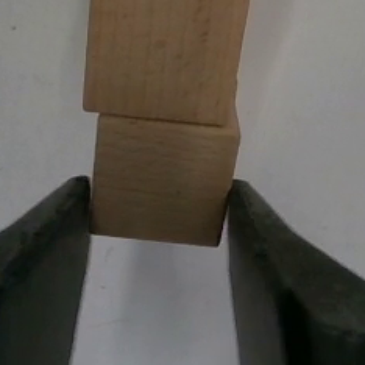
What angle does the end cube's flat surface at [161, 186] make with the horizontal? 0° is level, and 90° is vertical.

0°

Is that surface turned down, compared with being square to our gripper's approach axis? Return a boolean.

false

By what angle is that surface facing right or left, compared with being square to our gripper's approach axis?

right by 1°

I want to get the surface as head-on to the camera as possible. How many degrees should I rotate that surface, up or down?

turn it up by 31°

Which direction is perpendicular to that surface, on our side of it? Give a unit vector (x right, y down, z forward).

(0.01, 0.51, -0.86)

